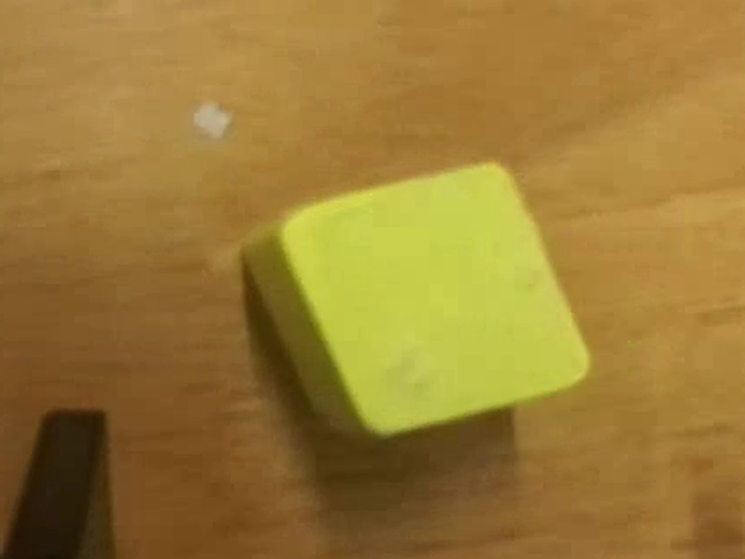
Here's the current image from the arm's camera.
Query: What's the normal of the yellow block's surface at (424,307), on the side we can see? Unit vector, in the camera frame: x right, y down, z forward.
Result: [0.26, -0.08, -0.96]
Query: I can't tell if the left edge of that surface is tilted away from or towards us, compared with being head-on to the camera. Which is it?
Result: towards
